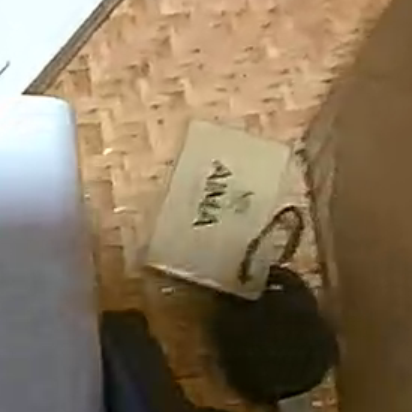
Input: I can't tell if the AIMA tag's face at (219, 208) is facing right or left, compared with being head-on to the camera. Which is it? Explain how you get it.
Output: Normal (right, down, forward): x=0.13, y=-0.58, z=-0.81
Result: Right
